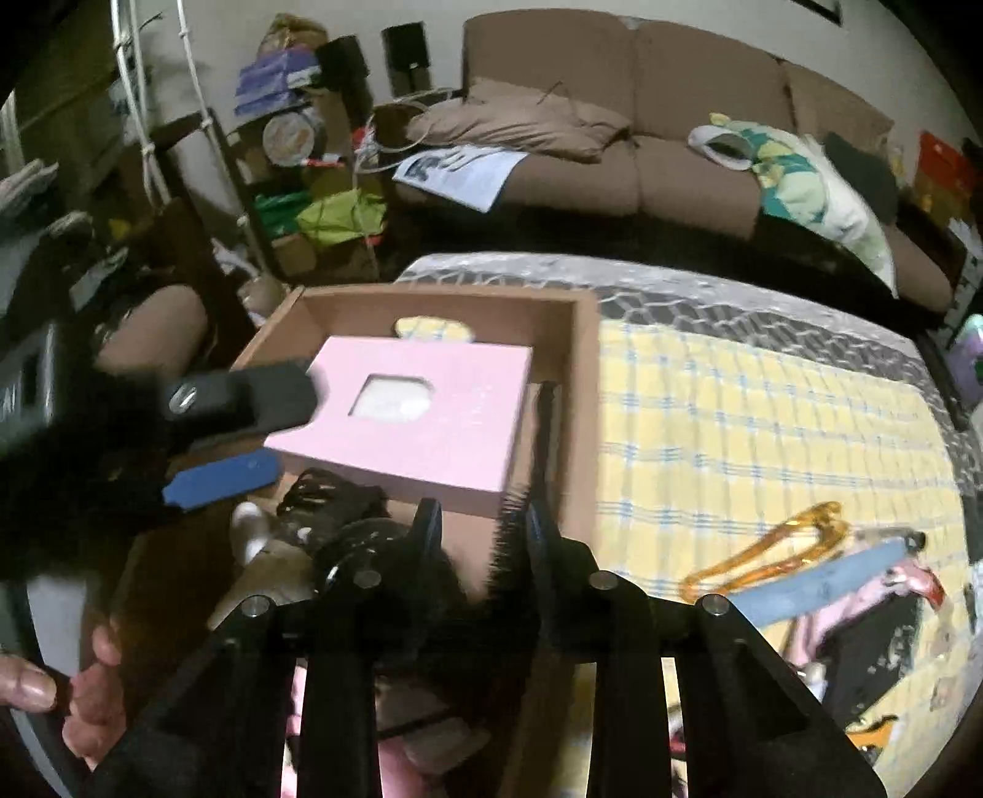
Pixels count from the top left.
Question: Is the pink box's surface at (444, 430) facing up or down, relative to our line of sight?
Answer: Up.

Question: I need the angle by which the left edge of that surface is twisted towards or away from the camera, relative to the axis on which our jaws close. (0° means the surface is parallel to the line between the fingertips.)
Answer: 6 deg away.

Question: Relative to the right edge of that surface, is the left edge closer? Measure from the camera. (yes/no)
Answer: No.

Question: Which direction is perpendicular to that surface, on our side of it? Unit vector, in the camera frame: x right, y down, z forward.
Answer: [-0.09, -0.63, -0.77]

